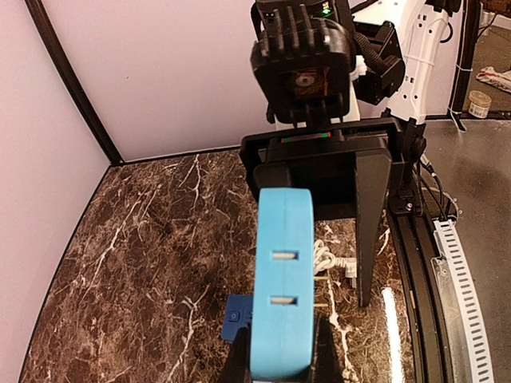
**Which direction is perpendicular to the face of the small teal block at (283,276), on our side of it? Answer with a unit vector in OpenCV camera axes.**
[-0.08, -0.44, -0.90]

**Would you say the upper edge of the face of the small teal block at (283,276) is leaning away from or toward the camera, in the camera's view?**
away

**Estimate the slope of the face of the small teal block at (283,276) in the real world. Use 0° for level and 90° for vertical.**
18°

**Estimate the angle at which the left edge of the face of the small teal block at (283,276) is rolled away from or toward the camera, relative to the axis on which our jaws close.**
away by 5°

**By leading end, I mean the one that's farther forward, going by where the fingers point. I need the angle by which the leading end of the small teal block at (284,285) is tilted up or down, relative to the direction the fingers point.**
up by 41°

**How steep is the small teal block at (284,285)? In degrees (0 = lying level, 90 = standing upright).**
17°

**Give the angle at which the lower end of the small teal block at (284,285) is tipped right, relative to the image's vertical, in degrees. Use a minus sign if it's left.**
-4

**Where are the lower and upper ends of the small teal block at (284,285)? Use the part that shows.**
(276,381) and (288,189)

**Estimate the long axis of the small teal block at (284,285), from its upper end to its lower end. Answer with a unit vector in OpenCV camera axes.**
[-0.08, 0.90, -0.42]

